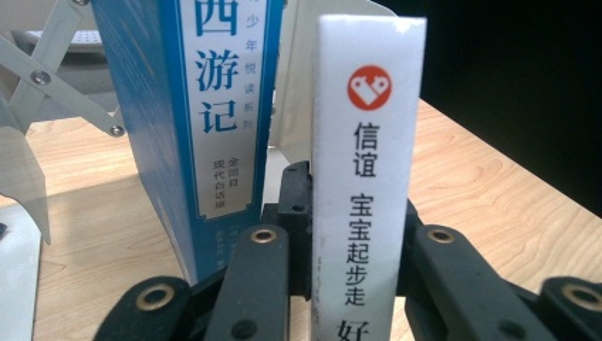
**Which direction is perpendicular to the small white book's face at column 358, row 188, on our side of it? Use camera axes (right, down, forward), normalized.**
[-0.06, 0.35, -0.93]

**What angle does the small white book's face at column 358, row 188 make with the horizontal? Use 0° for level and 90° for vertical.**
70 degrees

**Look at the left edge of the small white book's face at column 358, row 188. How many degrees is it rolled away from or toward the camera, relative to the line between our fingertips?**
3 degrees away

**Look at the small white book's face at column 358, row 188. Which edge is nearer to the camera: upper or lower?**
Upper

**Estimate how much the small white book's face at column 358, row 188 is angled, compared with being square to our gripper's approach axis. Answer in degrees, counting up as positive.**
-3

